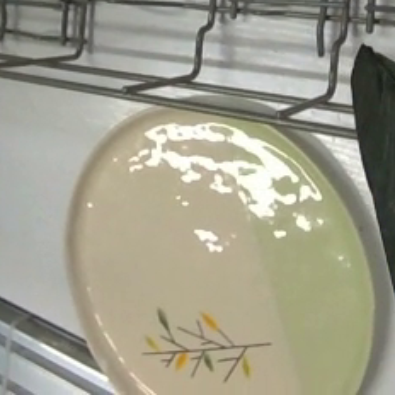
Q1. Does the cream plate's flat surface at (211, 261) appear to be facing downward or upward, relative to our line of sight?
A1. Down.

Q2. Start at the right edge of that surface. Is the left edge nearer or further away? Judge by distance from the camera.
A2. Further away.

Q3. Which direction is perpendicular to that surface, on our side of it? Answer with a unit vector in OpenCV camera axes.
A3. (-0.48, 0.23, -0.85)

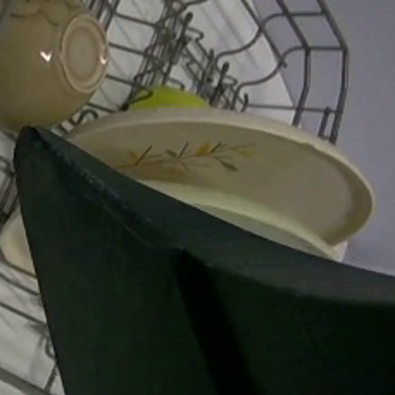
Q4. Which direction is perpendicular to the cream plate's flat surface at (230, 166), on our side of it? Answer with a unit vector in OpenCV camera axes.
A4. (-0.02, 0.90, -0.44)

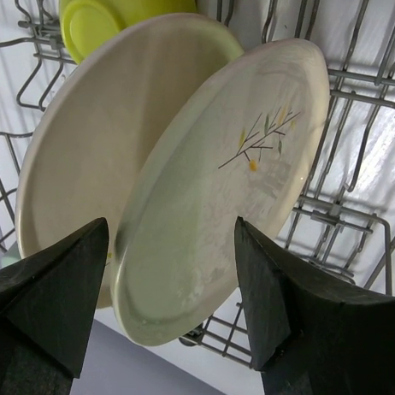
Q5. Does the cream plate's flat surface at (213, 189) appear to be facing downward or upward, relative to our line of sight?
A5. Down.

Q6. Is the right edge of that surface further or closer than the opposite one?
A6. Further.

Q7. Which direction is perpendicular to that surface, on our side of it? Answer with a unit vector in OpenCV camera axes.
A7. (0.75, 0.47, -0.47)

